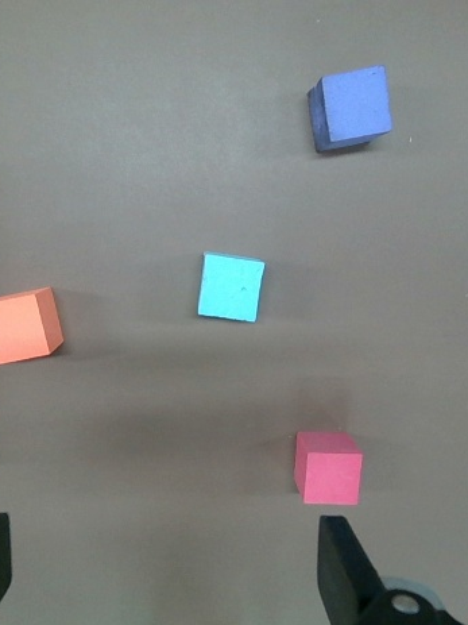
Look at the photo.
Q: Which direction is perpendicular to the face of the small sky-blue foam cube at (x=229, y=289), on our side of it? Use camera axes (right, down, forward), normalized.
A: (0.08, 0.20, -0.98)
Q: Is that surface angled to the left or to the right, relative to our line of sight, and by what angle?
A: 5° right
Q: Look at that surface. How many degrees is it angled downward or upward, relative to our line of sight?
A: 9° down
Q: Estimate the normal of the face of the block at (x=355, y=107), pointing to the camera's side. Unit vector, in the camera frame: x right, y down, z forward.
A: (0.04, 0.18, -0.98)
